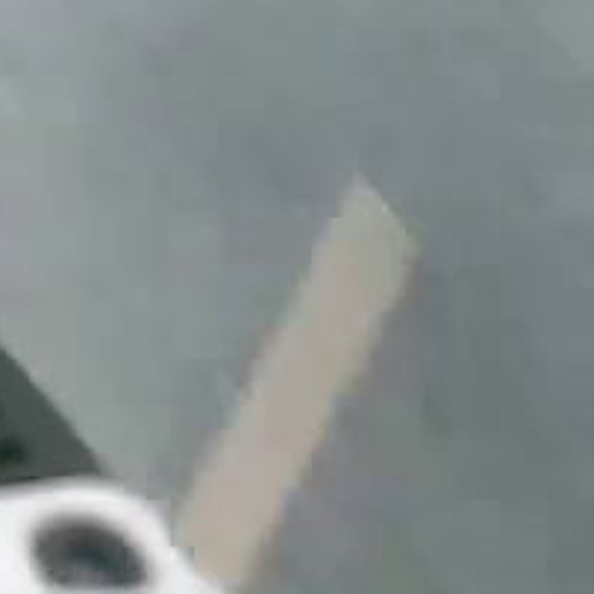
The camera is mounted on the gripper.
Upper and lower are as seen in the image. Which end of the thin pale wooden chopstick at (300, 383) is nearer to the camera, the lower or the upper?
the lower end

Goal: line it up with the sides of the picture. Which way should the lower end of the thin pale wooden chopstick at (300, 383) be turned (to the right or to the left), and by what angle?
turn it to the right by 28 degrees

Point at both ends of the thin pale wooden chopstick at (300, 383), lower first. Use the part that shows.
(199, 571) and (398, 200)

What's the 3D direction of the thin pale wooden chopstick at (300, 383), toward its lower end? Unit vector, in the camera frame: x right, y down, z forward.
(-0.47, 0.83, -0.29)

